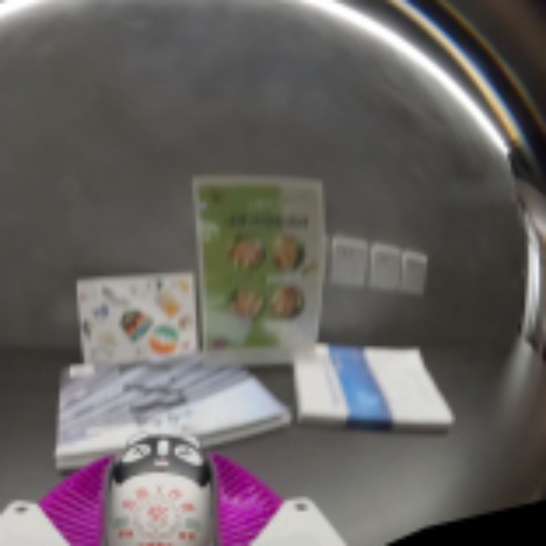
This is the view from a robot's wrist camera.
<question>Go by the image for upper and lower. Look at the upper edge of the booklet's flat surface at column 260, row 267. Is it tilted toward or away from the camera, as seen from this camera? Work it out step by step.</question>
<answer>Normal (right, down, forward): (0.26, 0.20, -0.94)
Result: Toward.</answer>
